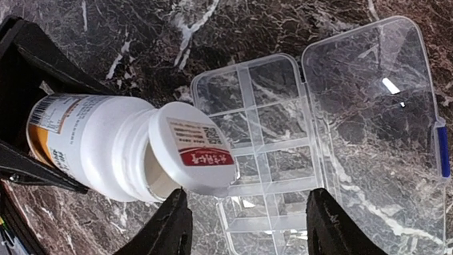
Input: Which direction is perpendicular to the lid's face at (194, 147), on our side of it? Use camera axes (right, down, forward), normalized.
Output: [0.65, -0.50, -0.57]
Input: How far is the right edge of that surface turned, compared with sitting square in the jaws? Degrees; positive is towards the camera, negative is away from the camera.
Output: -44
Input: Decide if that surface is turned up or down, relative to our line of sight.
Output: up
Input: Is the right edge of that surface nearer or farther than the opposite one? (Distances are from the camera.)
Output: farther
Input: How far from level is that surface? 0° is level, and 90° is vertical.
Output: 79 degrees
